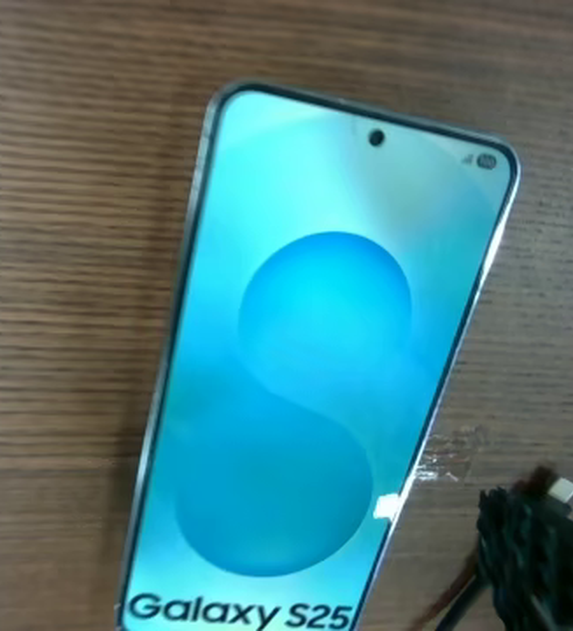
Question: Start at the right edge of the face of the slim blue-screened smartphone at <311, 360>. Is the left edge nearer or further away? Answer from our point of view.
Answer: nearer

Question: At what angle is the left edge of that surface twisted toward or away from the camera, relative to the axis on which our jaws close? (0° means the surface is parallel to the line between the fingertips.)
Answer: toward the camera by 8°

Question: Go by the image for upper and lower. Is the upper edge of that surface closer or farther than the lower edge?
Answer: closer

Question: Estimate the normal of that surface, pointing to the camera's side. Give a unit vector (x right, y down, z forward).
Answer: (0.23, 0.32, -0.92)

